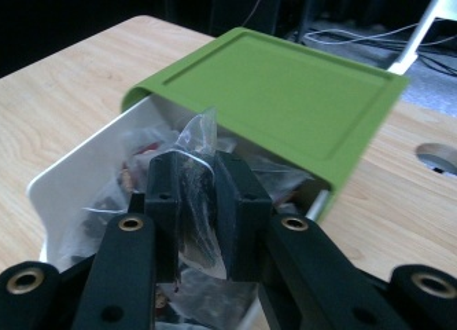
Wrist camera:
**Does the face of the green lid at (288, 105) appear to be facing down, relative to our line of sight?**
no

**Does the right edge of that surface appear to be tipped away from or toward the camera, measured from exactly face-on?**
away

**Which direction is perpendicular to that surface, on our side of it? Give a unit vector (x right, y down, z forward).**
[0.11, -0.70, -0.71]

